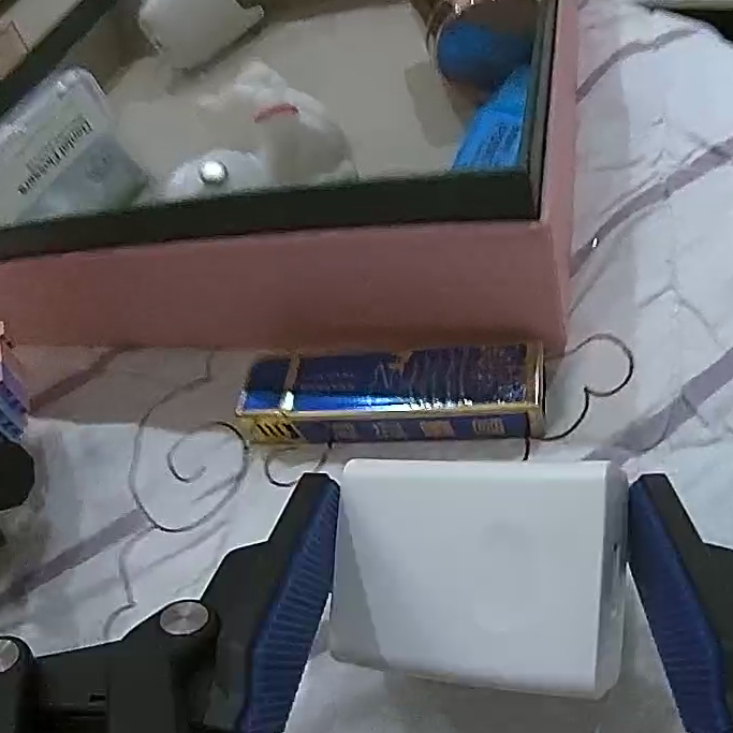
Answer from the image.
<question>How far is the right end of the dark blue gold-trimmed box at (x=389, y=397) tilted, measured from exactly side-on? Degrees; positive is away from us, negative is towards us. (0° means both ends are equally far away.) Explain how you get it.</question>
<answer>Ends: right (x=545, y=385); left (x=234, y=407)
Axis, left to right (right, down, forward): x=0.95, y=-0.08, z=-0.30
Result: -16</answer>
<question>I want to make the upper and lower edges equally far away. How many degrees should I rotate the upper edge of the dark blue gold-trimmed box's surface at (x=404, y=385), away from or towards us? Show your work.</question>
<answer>Normal (right, down, forward): x=-0.27, y=-0.57, z=-0.77
Result: Turn it 34 degrees towards us.</answer>
